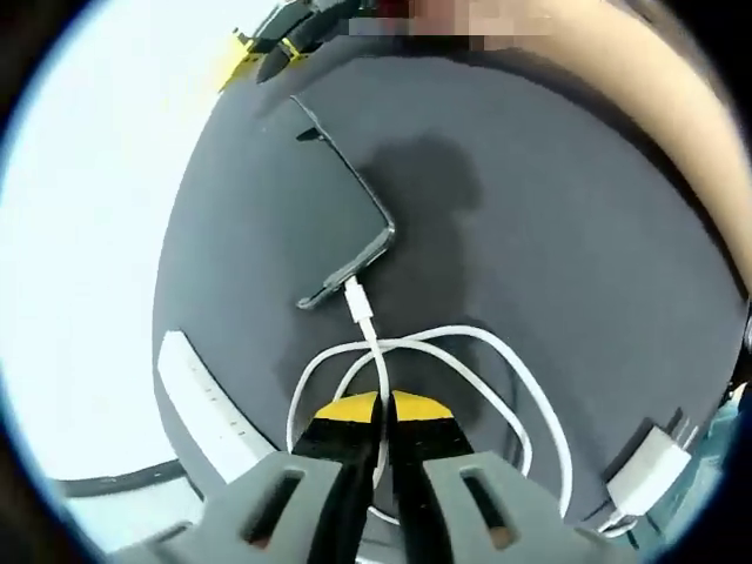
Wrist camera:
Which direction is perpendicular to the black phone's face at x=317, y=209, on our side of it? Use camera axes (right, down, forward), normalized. (-0.43, -0.04, -0.90)
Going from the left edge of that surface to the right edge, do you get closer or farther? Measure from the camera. closer
